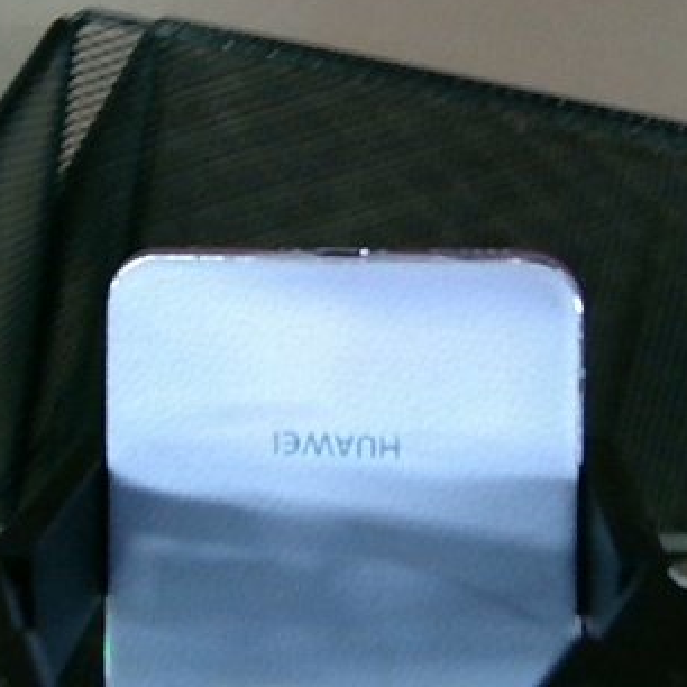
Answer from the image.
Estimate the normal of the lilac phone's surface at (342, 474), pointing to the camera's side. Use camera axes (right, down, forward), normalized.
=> (-0.10, 0.20, -0.97)
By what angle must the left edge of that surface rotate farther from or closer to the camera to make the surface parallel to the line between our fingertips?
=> Turn it 2° closer to the camera.
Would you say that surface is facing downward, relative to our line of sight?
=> Yes.
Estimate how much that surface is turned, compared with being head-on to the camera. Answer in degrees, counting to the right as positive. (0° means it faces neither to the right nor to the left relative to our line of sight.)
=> -6
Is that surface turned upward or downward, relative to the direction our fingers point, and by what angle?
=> 7° upward.
